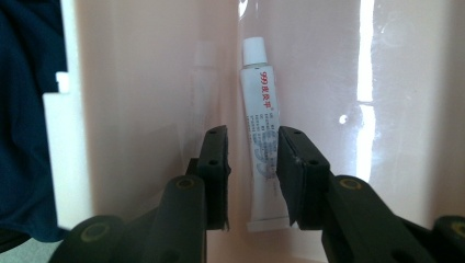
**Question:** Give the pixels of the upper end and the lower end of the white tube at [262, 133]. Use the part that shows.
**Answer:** [254, 37] and [270, 230]

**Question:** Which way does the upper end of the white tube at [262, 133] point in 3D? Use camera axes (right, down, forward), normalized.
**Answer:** x=-0.10, y=-0.98, z=-0.16

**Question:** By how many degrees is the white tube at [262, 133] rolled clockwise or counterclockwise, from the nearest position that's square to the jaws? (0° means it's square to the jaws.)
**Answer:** Counterclockwise by 6°

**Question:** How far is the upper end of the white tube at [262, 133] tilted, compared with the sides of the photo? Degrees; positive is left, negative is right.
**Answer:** 5

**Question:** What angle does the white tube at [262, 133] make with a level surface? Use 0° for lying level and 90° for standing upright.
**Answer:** 2°

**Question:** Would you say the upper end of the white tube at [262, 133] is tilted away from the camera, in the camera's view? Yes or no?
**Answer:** No

